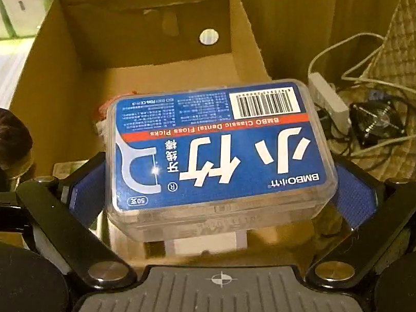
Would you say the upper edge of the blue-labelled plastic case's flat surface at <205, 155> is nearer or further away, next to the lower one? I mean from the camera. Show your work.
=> Normal (right, down, forward): [-0.02, -0.48, -0.88]
Result: further away
